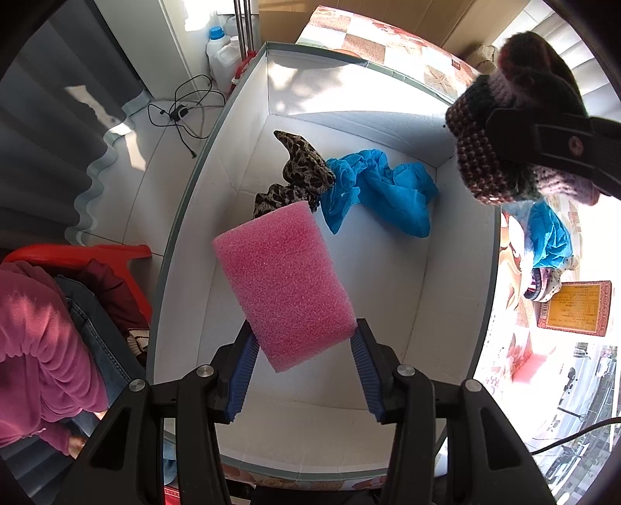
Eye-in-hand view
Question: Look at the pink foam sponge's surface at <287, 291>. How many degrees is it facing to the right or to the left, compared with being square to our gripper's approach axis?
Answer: Right by 8 degrees

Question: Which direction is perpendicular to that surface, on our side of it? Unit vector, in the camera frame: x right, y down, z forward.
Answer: (0.17, -0.03, -0.99)

